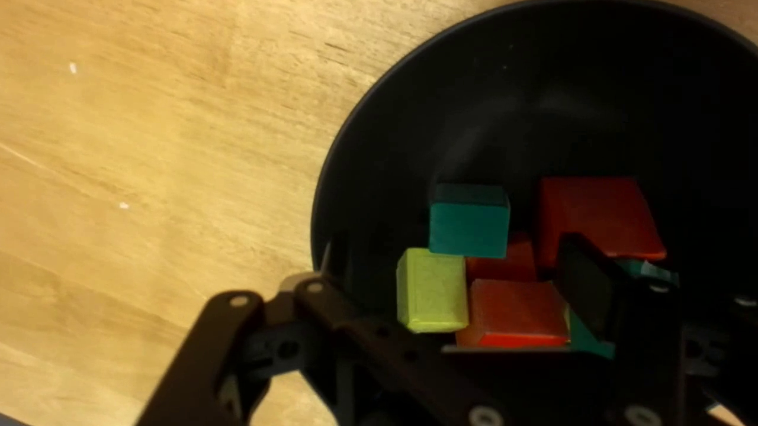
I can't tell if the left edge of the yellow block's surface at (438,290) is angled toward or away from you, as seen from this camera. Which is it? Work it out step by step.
Normal (right, down, forward): x=0.37, y=-0.38, z=-0.85
Result: toward me

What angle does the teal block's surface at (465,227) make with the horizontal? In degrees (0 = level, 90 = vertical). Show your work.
Normal (right, down, forward): x=-0.13, y=0.25, z=-0.96
Up: x=-0.18, y=0.32, z=-0.93
Result: 5 degrees

